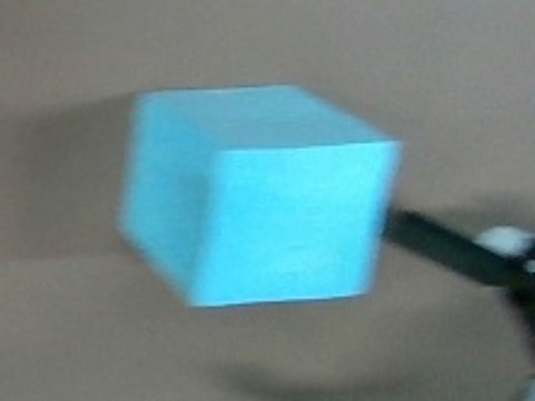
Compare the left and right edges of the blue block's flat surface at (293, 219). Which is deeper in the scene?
Right.
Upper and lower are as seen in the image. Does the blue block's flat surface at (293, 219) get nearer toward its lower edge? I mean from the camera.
No.
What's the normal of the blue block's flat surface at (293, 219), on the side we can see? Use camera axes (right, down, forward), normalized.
(0.48, 0.40, -0.78)
